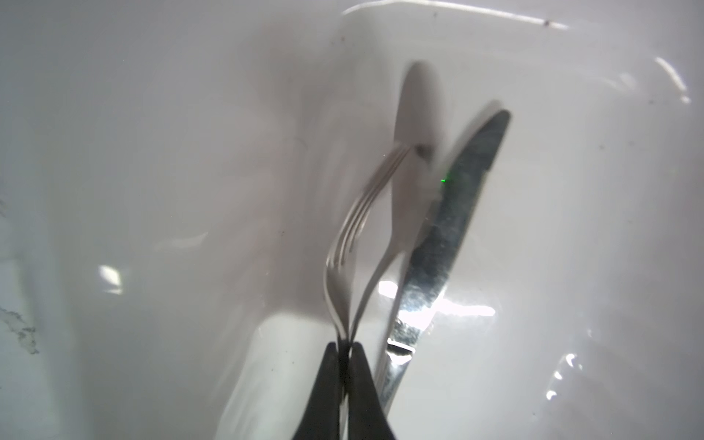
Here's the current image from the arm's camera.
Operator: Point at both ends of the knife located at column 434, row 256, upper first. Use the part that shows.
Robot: column 492, row 107 and column 376, row 407
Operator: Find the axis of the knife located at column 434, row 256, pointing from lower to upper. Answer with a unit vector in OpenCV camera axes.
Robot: (0.26, -0.91, -0.32)
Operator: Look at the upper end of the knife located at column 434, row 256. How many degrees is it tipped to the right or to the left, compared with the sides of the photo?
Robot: Right by 21 deg.
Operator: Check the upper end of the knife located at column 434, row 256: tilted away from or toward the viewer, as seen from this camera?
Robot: Toward.
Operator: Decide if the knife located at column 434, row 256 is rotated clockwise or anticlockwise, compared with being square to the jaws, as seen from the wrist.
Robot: Clockwise.
